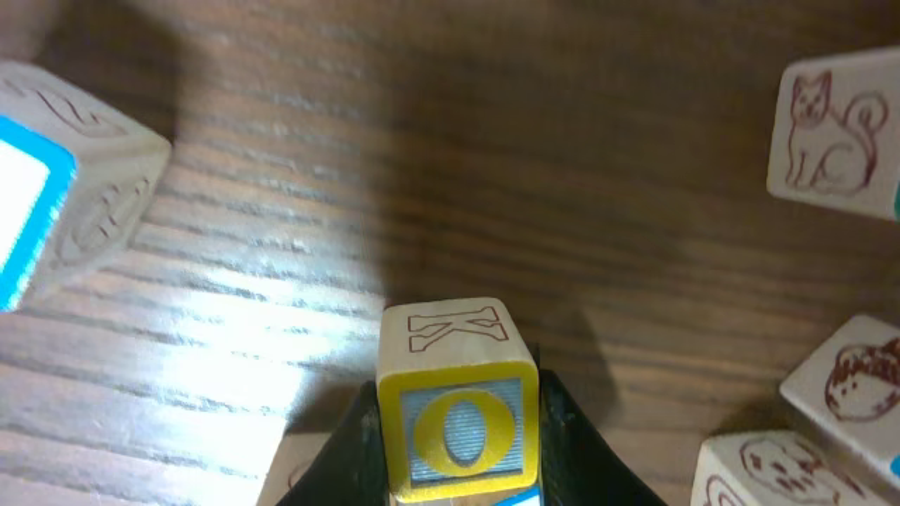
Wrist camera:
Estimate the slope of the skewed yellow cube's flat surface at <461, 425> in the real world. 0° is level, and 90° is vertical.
3°

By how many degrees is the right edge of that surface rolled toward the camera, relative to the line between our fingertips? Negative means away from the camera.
-5

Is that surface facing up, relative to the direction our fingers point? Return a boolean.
True

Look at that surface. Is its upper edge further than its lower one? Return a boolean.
False

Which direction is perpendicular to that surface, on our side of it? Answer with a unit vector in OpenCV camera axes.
[0.08, 0.24, -0.97]

